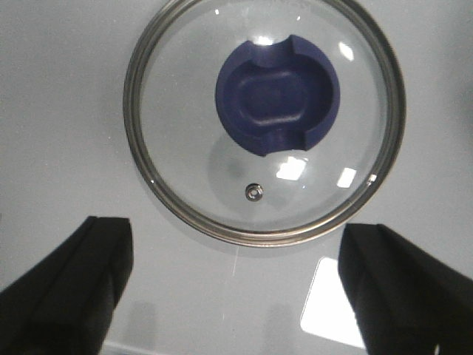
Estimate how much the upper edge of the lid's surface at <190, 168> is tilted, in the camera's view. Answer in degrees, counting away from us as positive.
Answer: -1
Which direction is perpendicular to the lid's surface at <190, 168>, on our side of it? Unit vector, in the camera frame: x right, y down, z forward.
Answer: x=0.05, y=0.05, z=-1.00
